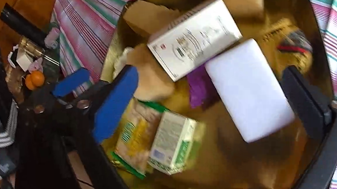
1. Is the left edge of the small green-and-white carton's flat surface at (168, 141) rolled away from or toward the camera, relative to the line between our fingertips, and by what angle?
away by 17 degrees
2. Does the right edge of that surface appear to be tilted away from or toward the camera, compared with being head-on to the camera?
toward
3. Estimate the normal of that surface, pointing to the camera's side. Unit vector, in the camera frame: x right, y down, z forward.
x=-0.48, y=-0.21, z=-0.85
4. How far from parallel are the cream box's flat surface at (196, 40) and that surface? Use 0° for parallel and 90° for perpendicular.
48 degrees
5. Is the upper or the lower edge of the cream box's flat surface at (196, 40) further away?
lower
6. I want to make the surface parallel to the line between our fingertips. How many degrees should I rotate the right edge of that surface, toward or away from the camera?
turn it toward the camera by 13 degrees
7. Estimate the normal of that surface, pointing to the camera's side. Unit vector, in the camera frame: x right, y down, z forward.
x=0.01, y=0.44, z=-0.90
